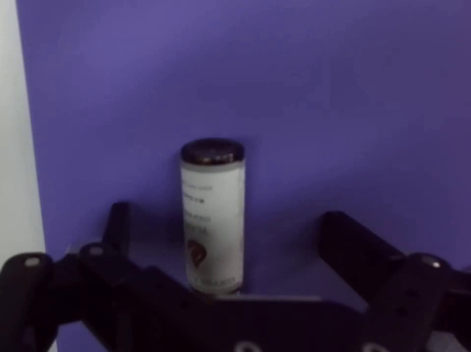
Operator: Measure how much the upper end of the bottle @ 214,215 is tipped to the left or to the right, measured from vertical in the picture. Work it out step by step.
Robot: Ends: upper 215,138; lower 213,296
Result: right by 1°
